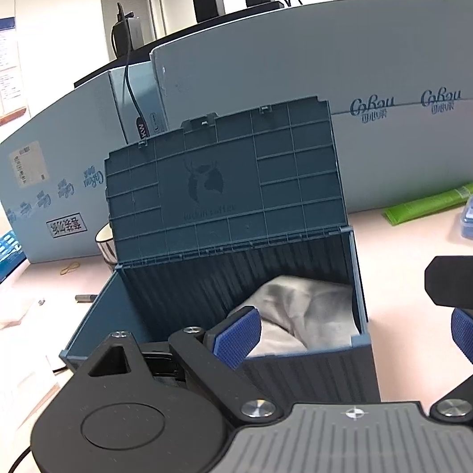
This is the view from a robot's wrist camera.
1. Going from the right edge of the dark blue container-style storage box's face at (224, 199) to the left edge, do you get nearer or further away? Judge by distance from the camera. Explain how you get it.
Normal (right, down, forward): x=-0.33, y=0.11, z=-0.94
Result: further away
